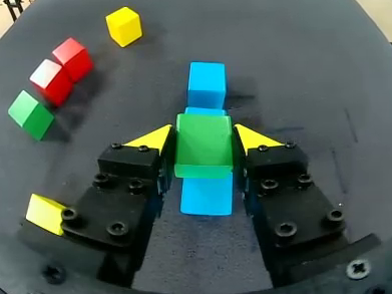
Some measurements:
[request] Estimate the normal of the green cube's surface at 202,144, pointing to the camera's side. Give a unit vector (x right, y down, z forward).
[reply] x=0.00, y=-0.34, z=-0.94
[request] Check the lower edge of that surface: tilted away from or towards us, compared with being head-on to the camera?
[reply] Towards
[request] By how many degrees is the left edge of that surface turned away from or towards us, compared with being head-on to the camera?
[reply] Towards by 1 deg
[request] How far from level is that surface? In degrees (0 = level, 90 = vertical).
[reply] 0 deg
